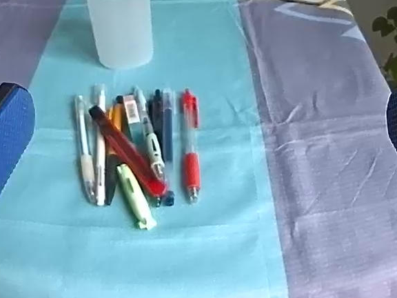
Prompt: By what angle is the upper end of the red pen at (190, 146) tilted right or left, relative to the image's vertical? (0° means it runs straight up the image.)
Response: 2 deg left

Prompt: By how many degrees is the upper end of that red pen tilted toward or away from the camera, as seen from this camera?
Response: 43 deg away from the camera

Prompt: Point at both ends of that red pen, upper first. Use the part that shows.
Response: (189, 89) and (192, 202)

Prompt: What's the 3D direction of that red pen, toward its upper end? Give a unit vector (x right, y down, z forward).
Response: (-0.03, -0.75, 0.66)

